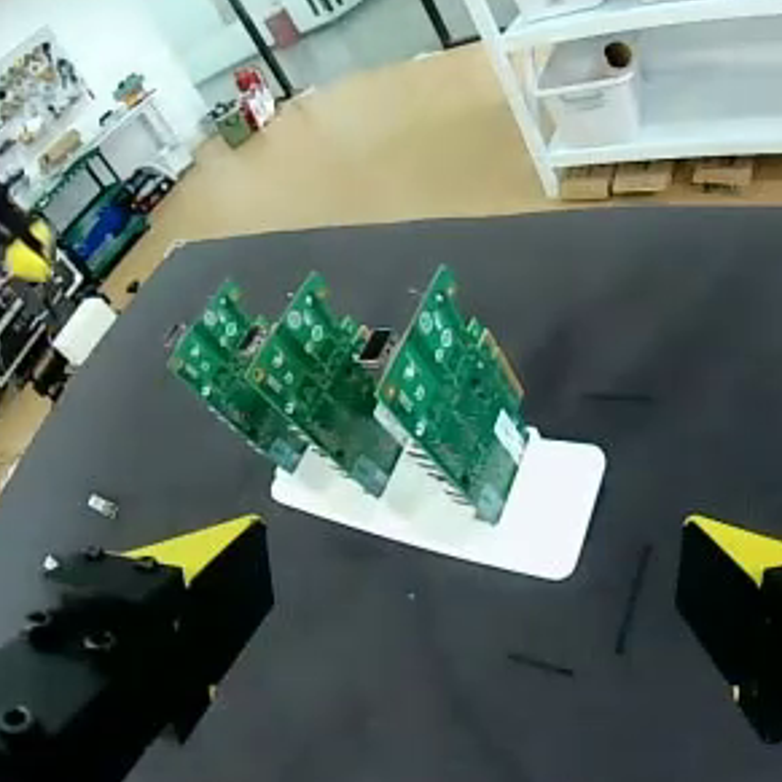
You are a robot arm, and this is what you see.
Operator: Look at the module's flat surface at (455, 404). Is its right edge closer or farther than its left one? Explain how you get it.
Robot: Normal (right, down, forward): [0.77, 0.09, -0.63]
Result: farther
